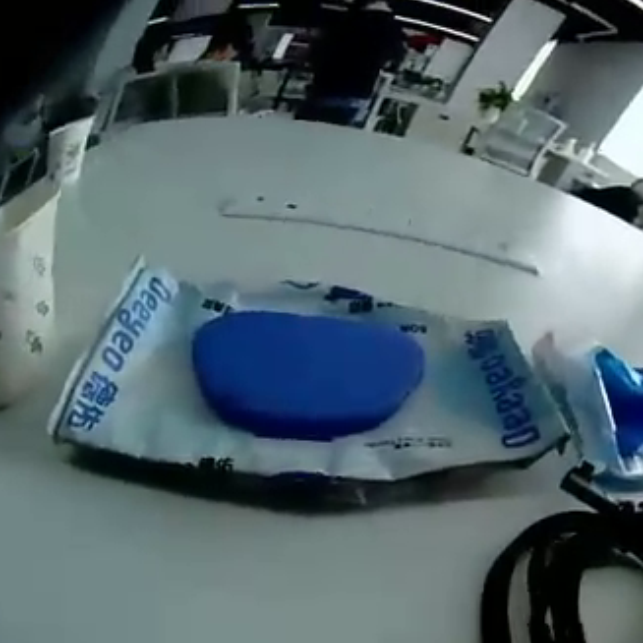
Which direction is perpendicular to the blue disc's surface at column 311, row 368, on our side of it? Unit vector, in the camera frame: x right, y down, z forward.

[0.15, -0.83, -0.54]

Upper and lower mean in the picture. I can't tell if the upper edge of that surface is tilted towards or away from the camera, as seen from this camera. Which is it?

away from the camera

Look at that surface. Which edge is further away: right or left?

the right edge

